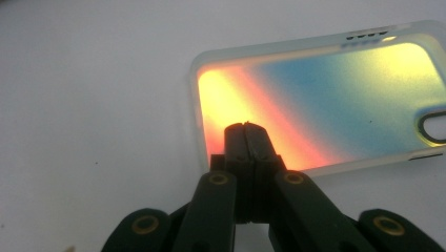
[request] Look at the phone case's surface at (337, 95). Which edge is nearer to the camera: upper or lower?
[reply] lower
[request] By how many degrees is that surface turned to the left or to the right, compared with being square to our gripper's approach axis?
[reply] 1° left
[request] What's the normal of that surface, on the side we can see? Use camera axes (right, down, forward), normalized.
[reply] [0.00, -0.31, -0.95]
